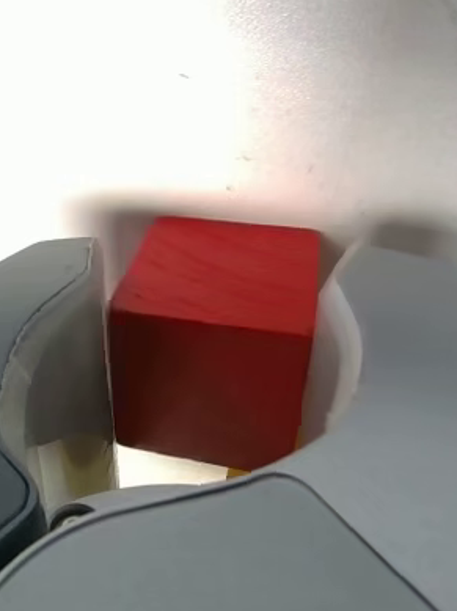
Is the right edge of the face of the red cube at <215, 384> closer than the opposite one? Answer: Yes
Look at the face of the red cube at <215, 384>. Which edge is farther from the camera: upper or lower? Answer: Lower
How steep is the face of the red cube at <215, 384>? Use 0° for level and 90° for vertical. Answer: 9 degrees
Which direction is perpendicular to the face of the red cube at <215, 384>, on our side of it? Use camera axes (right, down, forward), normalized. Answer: [-0.13, 0.43, -0.89]
